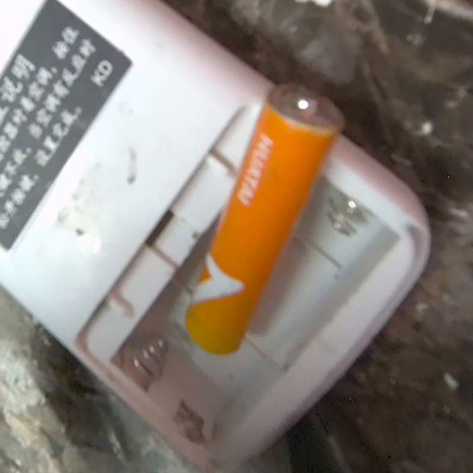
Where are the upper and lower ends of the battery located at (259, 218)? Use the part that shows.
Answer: (311, 90) and (205, 350)
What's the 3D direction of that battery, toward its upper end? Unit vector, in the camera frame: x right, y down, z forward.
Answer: (0.33, -0.77, -0.55)
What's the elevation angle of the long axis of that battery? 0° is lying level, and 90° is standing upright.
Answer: 16 degrees
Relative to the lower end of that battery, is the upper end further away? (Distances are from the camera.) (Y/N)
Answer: N
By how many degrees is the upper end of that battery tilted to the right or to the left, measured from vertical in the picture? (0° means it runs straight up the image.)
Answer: to the right by 22 degrees
